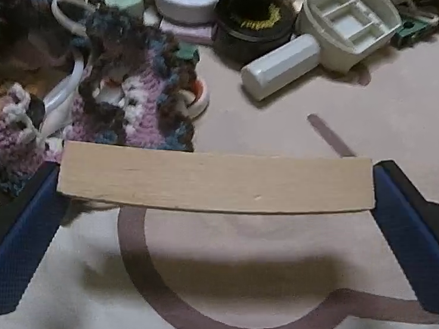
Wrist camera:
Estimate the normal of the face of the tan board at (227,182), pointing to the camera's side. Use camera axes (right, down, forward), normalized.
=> [0.03, -0.18, -0.98]
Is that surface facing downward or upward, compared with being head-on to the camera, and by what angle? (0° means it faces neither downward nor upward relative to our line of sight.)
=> Up by 8°
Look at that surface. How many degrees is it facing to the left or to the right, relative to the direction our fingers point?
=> 0°
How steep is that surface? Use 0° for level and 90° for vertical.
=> 16°
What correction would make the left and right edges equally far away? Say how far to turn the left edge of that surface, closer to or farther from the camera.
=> Turn it farther from the camera by 3°
